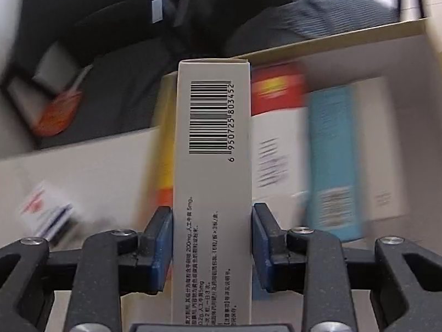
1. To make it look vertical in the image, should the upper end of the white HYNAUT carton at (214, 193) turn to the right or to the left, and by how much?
Turn it 1 degree left
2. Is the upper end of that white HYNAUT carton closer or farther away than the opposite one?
Farther away
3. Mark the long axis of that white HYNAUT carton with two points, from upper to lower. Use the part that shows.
(215, 59) and (212, 325)
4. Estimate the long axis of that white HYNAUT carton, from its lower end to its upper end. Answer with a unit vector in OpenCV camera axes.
x=0.00, y=-0.97, z=0.22
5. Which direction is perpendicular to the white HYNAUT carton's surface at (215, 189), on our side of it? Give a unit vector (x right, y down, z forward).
x=0.00, y=-0.22, z=-0.97
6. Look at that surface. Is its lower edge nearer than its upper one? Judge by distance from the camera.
Yes
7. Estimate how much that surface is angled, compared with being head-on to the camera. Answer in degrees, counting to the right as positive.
-1
